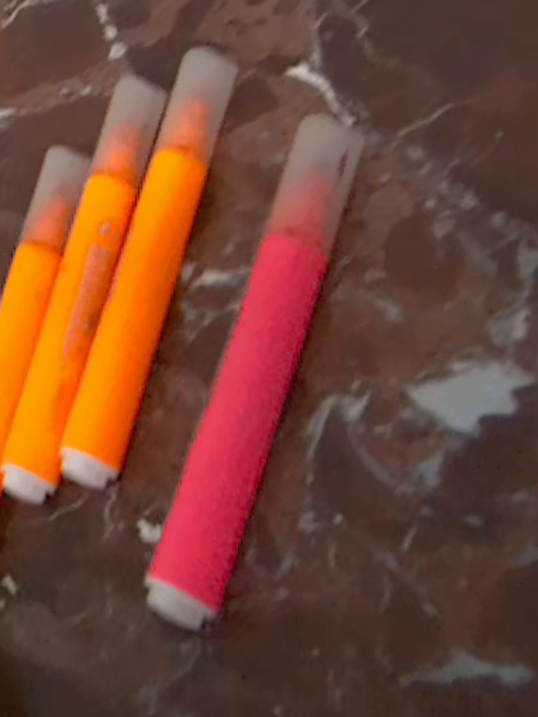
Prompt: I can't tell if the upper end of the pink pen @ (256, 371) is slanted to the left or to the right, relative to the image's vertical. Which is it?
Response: right

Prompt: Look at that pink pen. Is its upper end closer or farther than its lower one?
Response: farther

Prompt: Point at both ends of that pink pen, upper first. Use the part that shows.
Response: (340, 121) and (172, 622)

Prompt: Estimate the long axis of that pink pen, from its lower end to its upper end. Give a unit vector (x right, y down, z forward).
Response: x=0.32, y=-0.90, z=0.30

